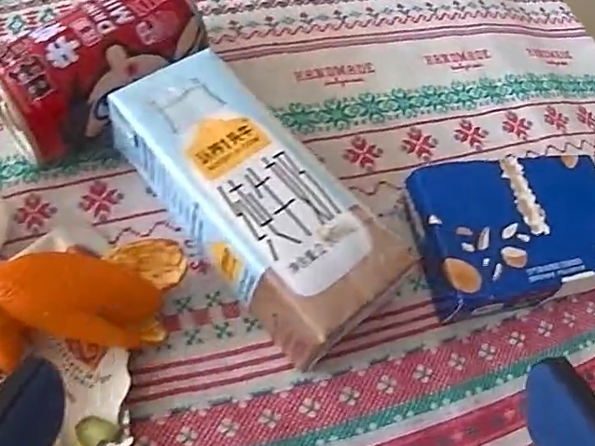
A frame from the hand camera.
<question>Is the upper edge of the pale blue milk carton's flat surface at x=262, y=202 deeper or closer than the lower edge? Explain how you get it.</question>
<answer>Normal (right, down, forward): (0.16, -0.48, -0.86)
Result: deeper</answer>
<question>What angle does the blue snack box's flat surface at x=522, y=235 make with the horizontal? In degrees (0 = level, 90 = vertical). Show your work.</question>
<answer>Normal (right, down, forward): (0.10, -0.50, -0.86)
Up: (0.16, -0.48, -0.87)
Result: 3°</answer>
